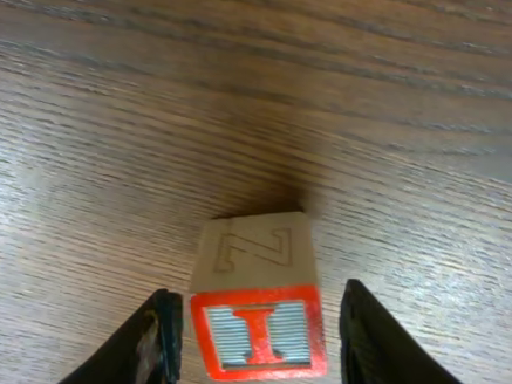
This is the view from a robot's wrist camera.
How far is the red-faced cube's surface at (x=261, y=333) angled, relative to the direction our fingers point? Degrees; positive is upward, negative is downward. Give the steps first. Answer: Normal (right, down, forward): x=-0.04, y=0.38, z=-0.92
Fingers: x=-0.02, y=-0.48, z=0.88
Result: 6
